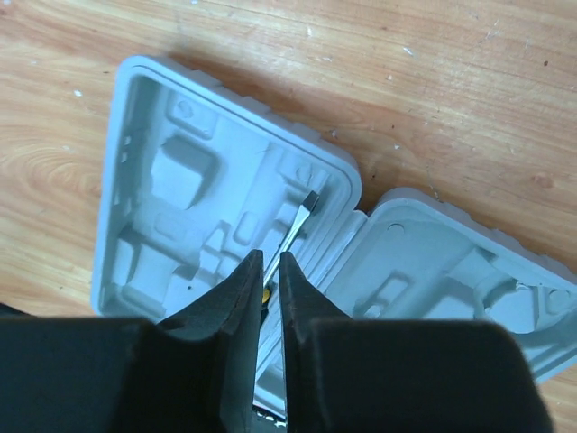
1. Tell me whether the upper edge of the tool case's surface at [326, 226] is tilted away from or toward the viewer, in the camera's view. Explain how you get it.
Normal (right, down, forward): x=-0.27, y=0.46, z=-0.85
Result: Toward the viewer.
